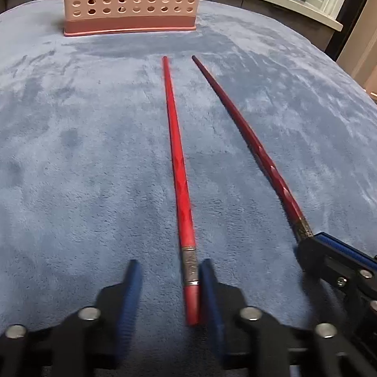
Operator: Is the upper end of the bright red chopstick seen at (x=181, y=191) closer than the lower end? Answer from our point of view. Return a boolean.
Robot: False
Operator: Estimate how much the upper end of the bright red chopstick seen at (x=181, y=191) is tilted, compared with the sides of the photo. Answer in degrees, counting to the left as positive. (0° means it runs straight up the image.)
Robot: 7
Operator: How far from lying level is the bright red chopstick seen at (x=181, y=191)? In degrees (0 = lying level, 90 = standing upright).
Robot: 1 deg.
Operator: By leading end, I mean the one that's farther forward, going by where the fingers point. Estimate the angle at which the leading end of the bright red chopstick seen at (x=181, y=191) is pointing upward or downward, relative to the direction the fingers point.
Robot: 43 deg up.
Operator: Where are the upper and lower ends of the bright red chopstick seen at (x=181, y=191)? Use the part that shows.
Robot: (x=164, y=56) and (x=195, y=325)
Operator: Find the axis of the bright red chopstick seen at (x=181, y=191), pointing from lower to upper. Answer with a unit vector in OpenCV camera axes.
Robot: x=-0.11, y=-0.83, z=0.55
